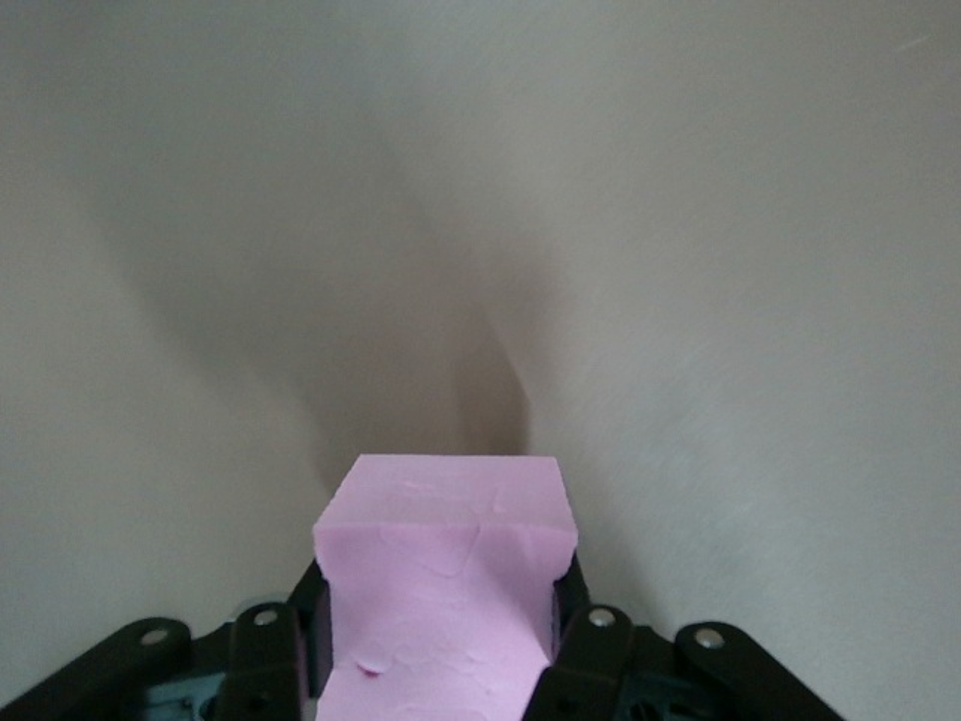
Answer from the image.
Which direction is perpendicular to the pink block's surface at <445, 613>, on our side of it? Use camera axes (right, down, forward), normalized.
[-0.01, 0.26, -0.97]

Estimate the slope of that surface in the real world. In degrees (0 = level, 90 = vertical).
3°

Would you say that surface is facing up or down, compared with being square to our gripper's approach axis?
down

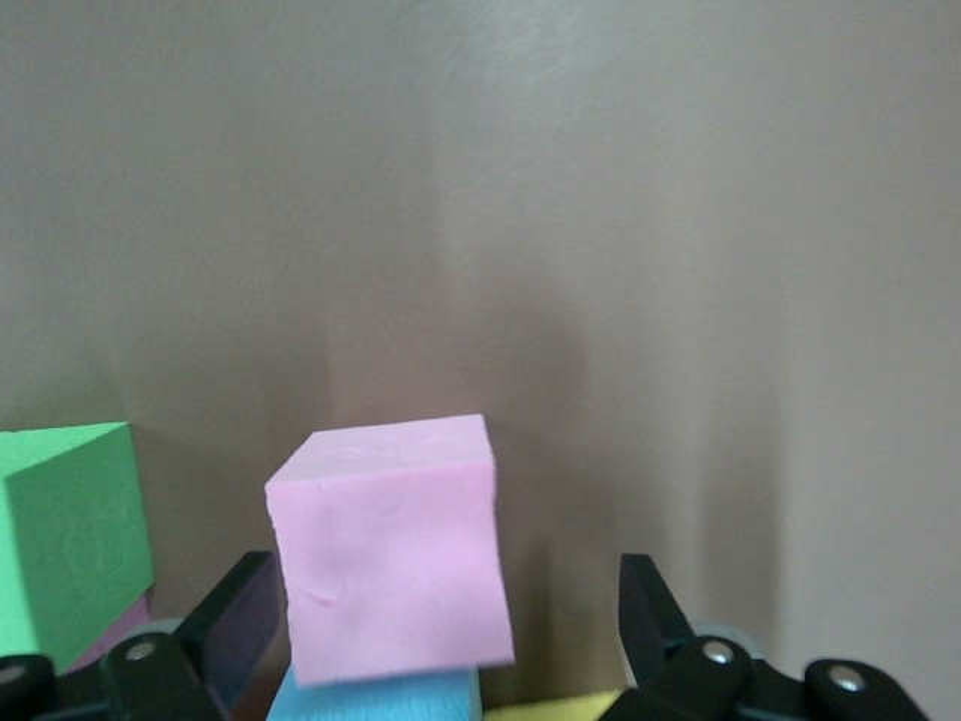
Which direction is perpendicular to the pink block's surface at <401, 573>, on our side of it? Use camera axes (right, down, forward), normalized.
[0.20, 0.15, -0.97]

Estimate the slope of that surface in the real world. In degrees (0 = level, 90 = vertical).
9°

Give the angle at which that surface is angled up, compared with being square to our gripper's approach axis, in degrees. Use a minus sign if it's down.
-5

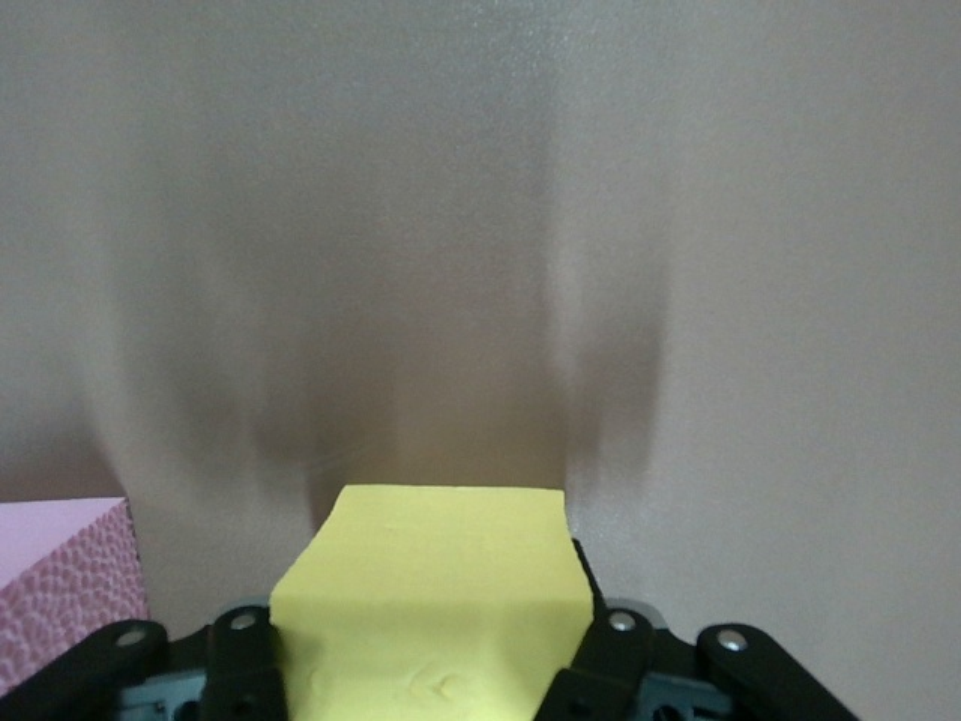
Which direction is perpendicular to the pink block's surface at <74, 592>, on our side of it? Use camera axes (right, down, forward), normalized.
[1.00, -0.02, -0.03]

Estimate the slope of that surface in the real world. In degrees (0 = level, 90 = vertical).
89°

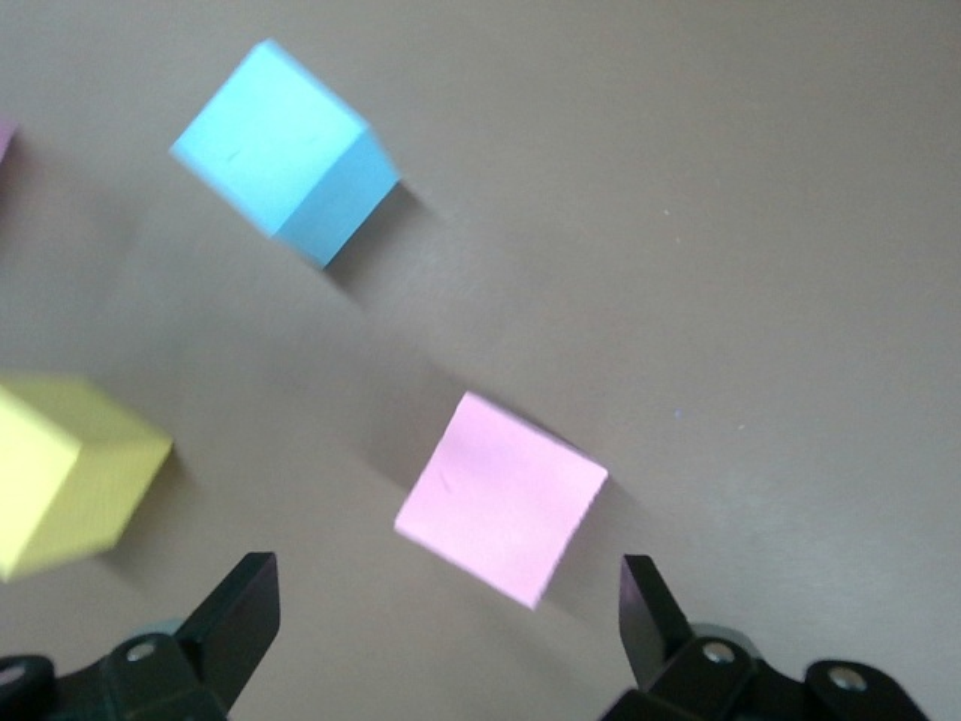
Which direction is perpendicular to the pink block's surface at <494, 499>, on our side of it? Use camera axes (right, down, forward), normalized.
[-0.11, -0.06, -0.99]

